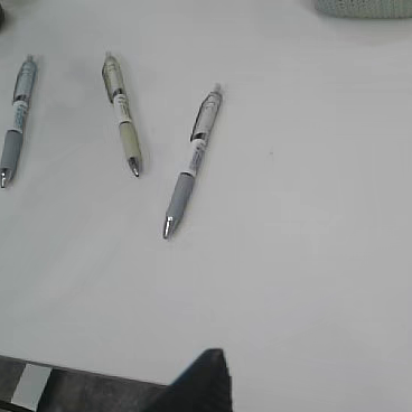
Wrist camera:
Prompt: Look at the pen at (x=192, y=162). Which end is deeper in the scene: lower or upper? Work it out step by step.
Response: Ends: lower (x=167, y=239); upper (x=217, y=84)
Axis, upper to lower (right, down, forward): (-0.26, 0.86, -0.43)
Result: The upper end.

